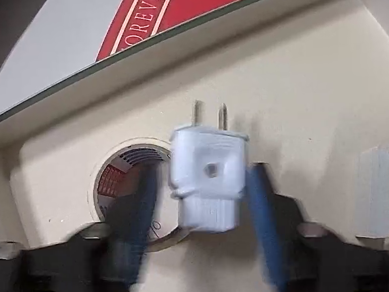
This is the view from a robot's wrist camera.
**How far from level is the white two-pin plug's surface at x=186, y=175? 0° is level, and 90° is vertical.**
13°

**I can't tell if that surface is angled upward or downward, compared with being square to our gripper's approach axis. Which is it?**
up

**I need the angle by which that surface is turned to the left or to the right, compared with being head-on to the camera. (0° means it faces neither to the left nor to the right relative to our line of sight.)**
right by 2°

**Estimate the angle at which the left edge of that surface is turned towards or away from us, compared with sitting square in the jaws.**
towards by 5°

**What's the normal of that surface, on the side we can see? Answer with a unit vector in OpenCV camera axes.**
[0.07, -0.03, -1.00]

